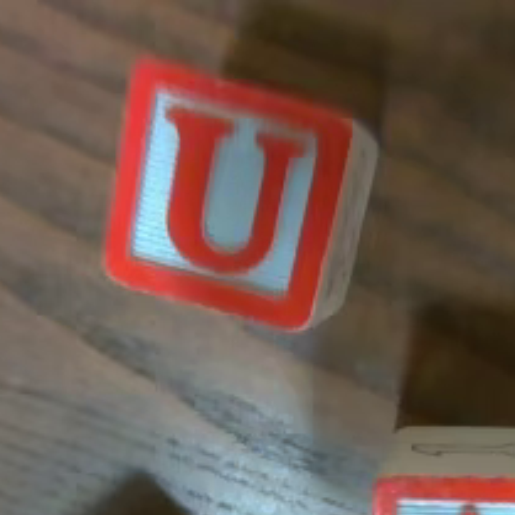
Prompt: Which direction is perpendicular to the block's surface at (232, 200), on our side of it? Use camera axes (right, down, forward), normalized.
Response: (-0.25, 0.03, -0.97)

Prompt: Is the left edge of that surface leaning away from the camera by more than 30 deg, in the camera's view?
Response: nope

